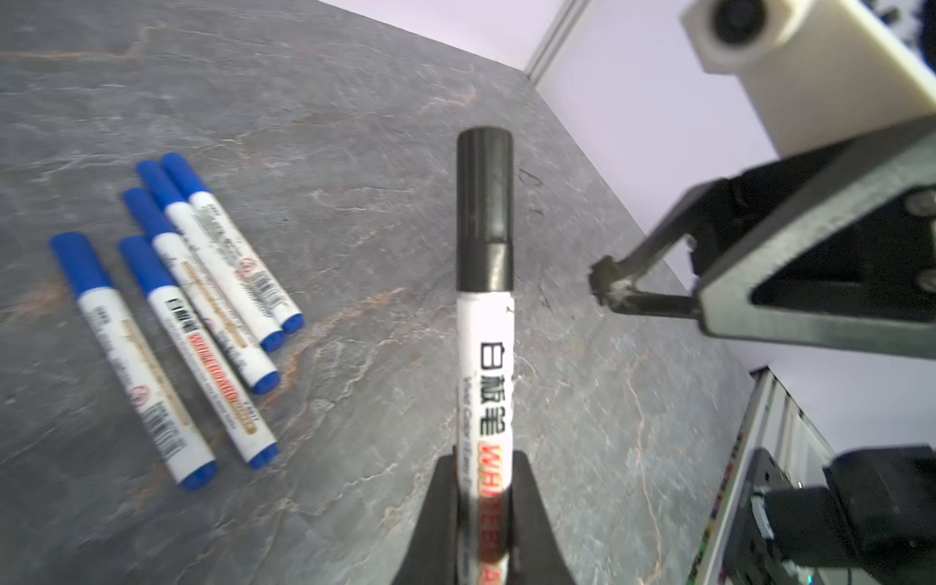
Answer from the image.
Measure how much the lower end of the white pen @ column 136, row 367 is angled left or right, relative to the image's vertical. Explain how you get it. Ends: lower column 201, row 486; upper column 62, row 233
Result: right by 29 deg
